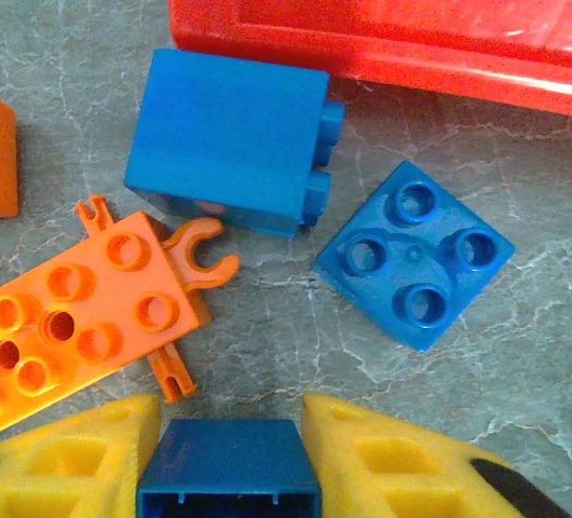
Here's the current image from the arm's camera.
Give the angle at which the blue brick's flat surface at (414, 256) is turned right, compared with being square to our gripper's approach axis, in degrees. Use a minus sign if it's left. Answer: -11
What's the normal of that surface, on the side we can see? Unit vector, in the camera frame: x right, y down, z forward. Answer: x=-0.03, y=-0.09, z=-1.00
